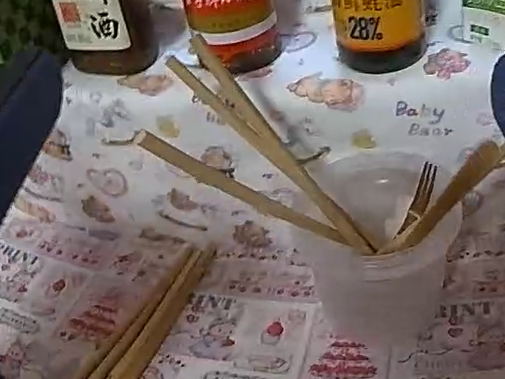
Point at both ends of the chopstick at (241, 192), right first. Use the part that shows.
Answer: (351, 241) and (136, 135)
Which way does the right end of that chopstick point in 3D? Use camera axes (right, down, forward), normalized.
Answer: (0.68, 0.36, 0.64)
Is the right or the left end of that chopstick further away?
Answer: Right.
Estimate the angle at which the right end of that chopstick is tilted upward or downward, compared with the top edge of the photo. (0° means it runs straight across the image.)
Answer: 26 degrees down.
